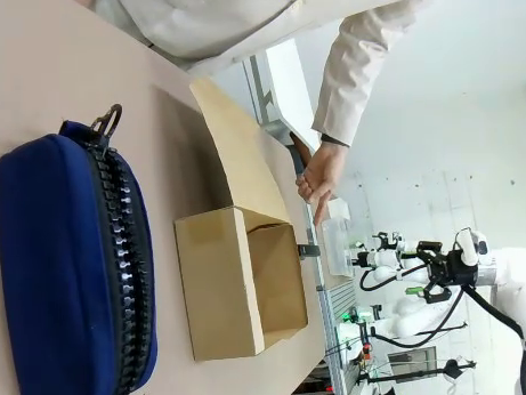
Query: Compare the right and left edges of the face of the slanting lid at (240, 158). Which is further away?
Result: right
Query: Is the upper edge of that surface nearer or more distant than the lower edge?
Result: more distant
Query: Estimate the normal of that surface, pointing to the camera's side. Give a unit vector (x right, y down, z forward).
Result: x=0.89, y=-0.38, z=-0.25
